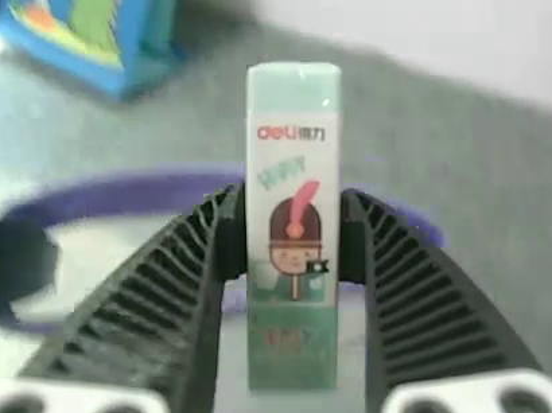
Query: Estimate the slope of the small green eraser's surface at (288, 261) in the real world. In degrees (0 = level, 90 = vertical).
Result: 57 degrees
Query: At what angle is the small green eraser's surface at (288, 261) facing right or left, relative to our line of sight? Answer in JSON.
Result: {"direction": "left", "degrees": 11}
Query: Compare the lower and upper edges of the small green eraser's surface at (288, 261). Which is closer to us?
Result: upper
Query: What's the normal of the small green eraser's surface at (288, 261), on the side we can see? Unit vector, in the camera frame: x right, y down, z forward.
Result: [-0.20, 0.30, -0.93]
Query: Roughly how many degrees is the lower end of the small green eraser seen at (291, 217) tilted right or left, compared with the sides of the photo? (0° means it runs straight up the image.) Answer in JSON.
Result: {"direction": "none", "degrees": 0}
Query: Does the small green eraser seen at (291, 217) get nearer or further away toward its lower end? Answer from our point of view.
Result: further away
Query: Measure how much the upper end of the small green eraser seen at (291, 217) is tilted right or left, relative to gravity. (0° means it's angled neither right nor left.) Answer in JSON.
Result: {"direction": "right", "degrees": 14}
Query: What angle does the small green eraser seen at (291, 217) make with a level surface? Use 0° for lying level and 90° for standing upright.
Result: 57 degrees
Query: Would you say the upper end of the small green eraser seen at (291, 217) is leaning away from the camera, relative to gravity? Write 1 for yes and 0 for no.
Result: 1
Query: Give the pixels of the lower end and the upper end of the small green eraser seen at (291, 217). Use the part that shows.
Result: (291, 390) and (290, 62)
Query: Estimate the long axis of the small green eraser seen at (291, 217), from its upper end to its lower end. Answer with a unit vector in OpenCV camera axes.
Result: [0.01, 0.95, 0.32]
